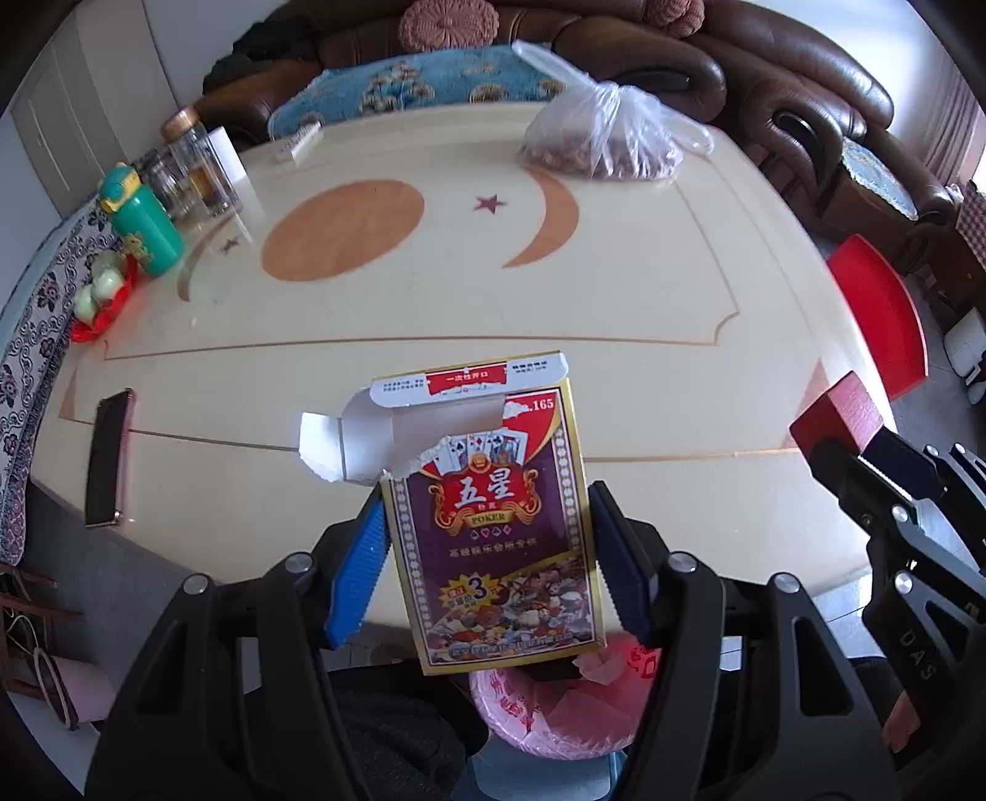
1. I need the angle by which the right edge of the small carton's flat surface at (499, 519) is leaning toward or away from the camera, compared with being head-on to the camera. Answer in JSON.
{"direction": "away", "degrees": 1}
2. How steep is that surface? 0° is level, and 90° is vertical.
19 degrees
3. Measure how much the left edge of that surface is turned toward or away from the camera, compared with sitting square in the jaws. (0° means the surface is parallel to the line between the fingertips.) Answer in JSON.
{"direction": "away", "degrees": 1}
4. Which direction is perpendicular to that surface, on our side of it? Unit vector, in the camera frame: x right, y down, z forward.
(0.00, -0.12, -0.99)
